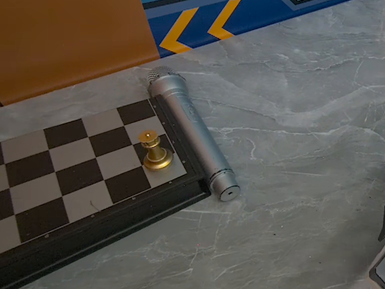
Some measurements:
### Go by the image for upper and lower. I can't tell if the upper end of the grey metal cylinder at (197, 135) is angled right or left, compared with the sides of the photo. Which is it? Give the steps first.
Ends: upper (158, 66); lower (234, 197)
Result: left

